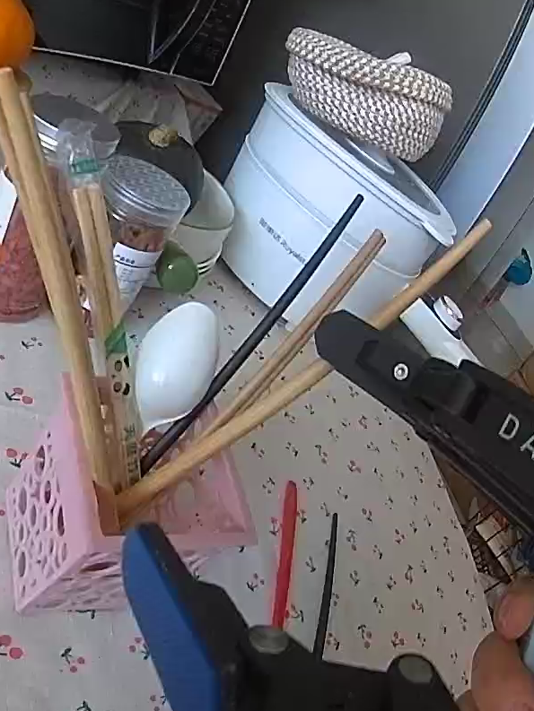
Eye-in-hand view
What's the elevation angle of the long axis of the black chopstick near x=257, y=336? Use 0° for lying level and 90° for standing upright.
46 degrees.

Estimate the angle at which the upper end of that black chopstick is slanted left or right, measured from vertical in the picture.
39 degrees right.

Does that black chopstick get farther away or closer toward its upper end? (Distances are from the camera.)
Farther away.

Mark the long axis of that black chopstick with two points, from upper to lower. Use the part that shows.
x=361, y=194 and x=140, y=470

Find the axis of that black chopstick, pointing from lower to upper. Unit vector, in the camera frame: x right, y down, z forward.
(0.63, -0.74, 0.24)

